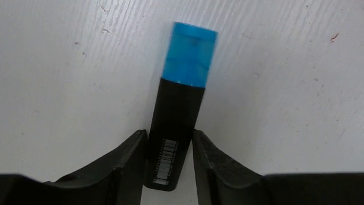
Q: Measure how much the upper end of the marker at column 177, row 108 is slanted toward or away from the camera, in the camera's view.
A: 17° toward the camera
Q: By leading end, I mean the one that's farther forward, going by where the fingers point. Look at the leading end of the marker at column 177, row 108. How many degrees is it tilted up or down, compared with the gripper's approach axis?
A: 55° up
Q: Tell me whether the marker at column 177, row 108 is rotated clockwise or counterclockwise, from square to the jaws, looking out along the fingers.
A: clockwise
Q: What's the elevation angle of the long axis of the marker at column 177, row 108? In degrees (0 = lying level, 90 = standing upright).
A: 1°
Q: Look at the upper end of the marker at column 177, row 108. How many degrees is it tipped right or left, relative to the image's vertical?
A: 13° right
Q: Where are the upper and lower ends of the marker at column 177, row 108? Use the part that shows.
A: column 196, row 26 and column 158, row 189
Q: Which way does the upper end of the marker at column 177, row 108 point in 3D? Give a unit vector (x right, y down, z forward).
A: x=0.23, y=-0.95, z=-0.23
